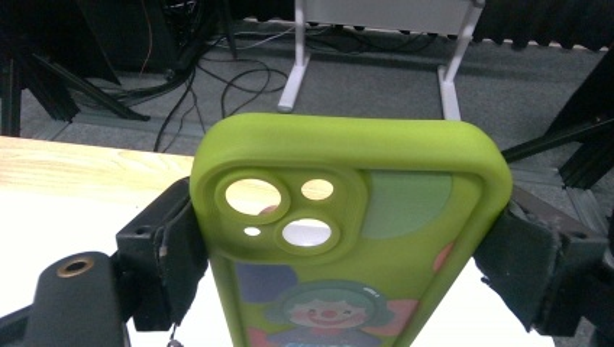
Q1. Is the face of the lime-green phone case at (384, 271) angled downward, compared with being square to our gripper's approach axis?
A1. yes

